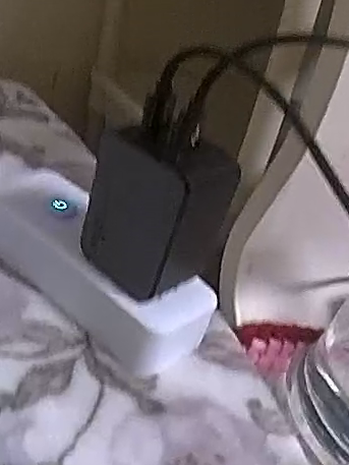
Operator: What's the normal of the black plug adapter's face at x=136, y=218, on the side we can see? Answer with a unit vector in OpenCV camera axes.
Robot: (-0.58, 0.32, -0.75)
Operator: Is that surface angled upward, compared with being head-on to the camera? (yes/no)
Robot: No.
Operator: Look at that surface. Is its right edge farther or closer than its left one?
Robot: Closer.
